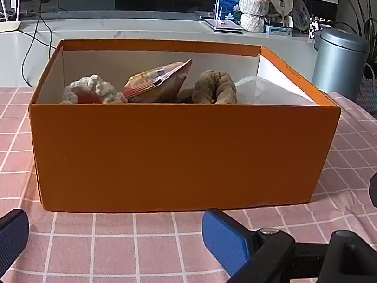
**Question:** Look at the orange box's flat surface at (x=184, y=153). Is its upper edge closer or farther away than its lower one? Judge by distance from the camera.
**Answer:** closer

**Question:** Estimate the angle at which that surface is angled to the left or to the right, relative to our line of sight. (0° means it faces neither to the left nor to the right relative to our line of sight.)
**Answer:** 12° right

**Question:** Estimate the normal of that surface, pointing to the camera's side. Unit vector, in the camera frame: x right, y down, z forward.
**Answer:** (0.19, 0.52, -0.83)

